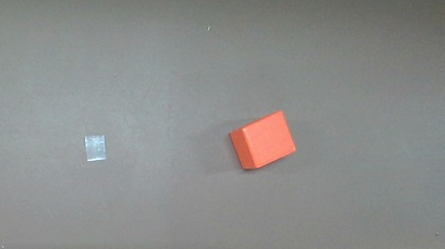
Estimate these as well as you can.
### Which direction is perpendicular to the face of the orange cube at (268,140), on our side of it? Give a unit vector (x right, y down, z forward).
x=0.28, y=-0.12, z=-0.95

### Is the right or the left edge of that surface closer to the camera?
left

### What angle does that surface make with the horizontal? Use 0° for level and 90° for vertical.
1°

